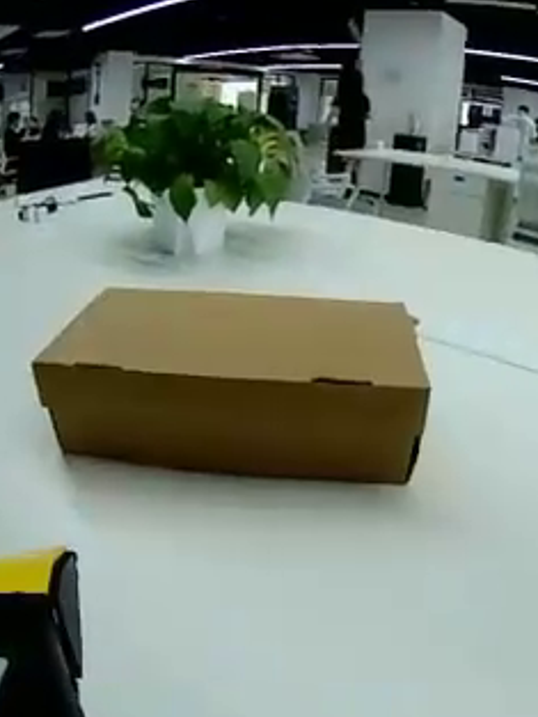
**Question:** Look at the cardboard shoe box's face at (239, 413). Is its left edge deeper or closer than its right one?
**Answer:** Deeper.

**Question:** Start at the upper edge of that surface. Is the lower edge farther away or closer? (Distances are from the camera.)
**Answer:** Farther away.

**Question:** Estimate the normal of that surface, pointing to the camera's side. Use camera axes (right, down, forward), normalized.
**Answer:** (-0.13, 0.51, -0.85)

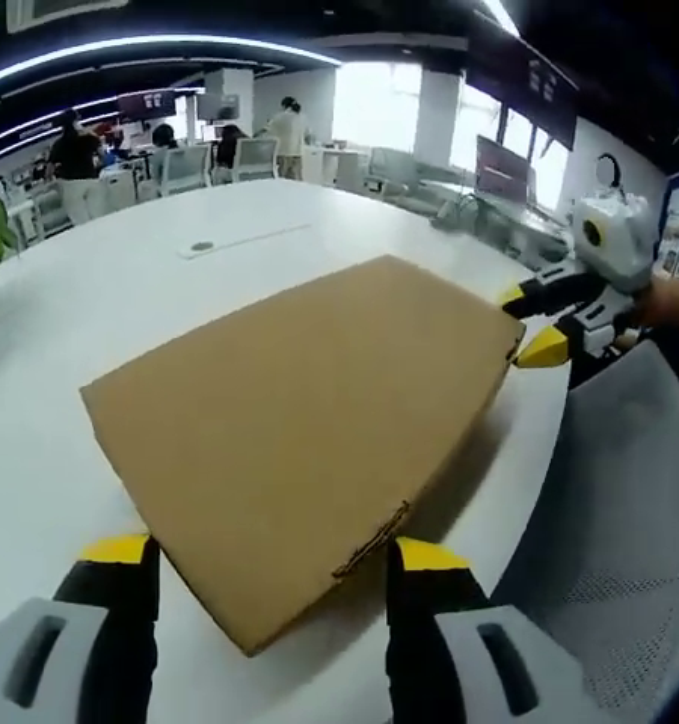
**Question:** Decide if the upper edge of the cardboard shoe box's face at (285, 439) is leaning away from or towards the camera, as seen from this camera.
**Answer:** Away.

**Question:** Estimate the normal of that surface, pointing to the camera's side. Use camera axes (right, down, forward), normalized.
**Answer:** (0.15, -0.75, -0.65)

